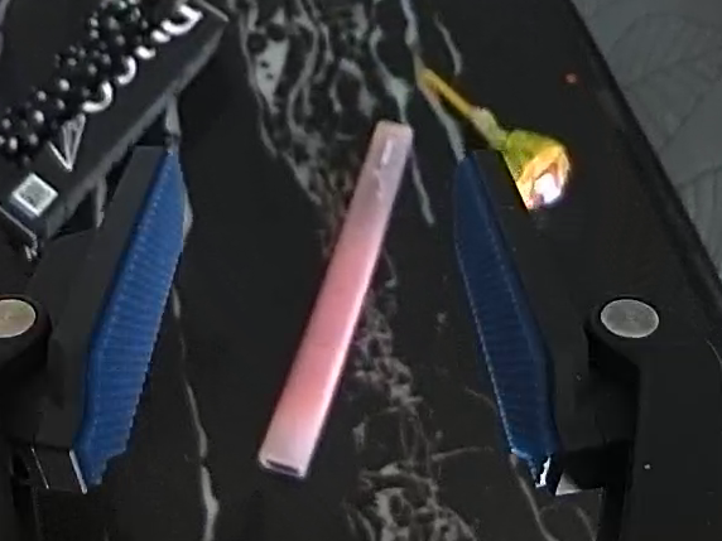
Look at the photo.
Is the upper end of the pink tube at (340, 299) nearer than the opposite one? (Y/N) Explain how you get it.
Ends: upper (396, 121); lower (279, 474)
Axis, lower to upper (right, down, forward): (0.26, -0.85, 0.46)
Result: N

